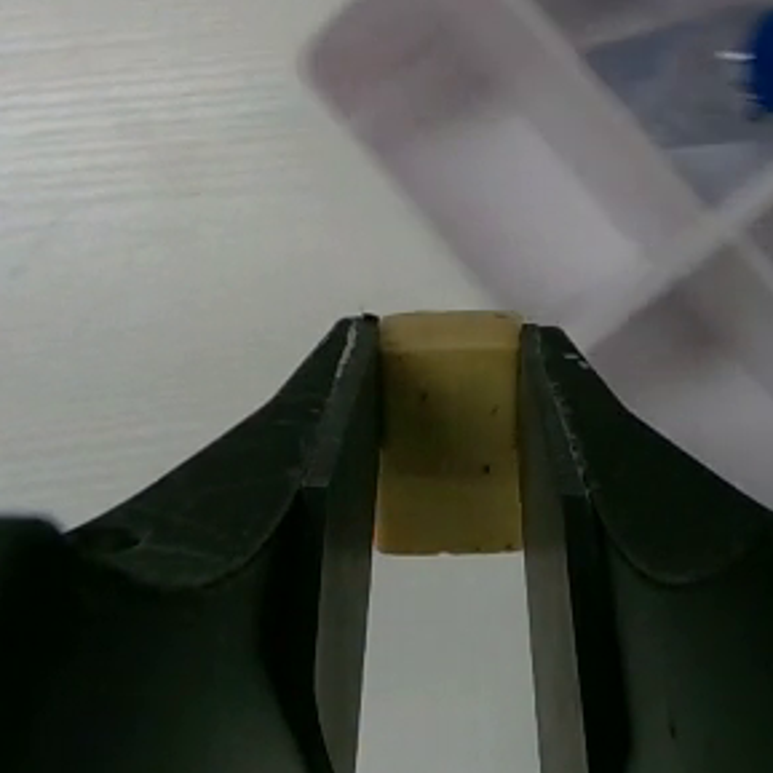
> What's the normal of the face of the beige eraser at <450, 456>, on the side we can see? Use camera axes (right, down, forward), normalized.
[-0.01, 0.28, -0.96]
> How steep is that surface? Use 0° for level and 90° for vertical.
14°.
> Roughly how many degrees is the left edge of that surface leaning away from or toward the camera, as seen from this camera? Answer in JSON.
{"direction": "toward", "degrees": 3}
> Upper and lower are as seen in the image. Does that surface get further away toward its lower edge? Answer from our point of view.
Yes.
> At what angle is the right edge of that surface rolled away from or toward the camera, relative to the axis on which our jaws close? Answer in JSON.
{"direction": "away", "degrees": 4}
